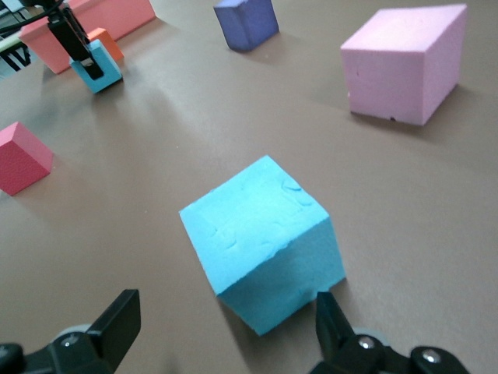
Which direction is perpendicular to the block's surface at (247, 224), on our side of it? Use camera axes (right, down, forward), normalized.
x=-0.36, y=-0.63, z=-0.69

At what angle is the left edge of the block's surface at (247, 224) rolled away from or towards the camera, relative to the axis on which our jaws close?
20 degrees away from the camera.

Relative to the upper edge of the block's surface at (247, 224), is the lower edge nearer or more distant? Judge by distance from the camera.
Nearer.

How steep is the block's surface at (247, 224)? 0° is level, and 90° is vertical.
1 degree.

